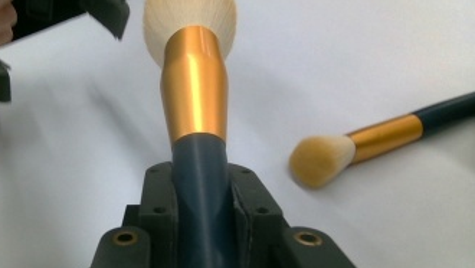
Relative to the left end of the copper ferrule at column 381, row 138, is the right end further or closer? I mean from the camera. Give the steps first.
Ends: right column 421, row 123; left column 346, row 152
Axis, left to right (right, down, forward): (0.89, -0.32, 0.31)
Result: further

